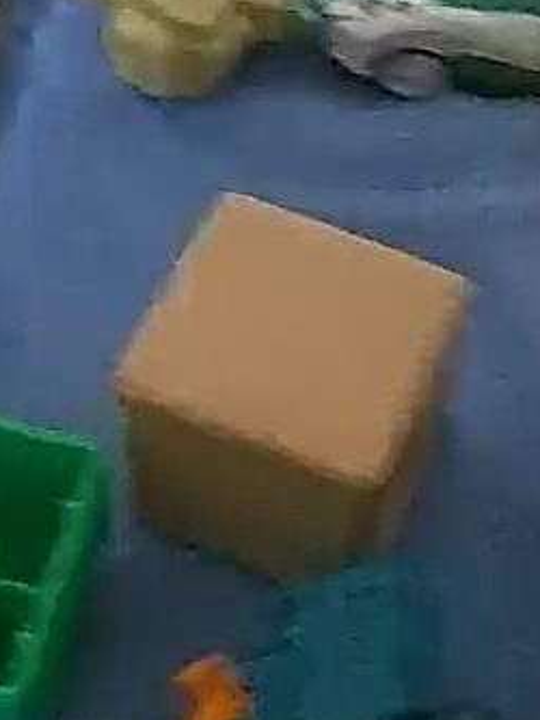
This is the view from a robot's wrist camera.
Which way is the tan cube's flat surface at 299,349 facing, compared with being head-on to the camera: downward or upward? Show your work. Normal (right, down, forward): [0.03, -0.56, -0.83]
Result: Upward
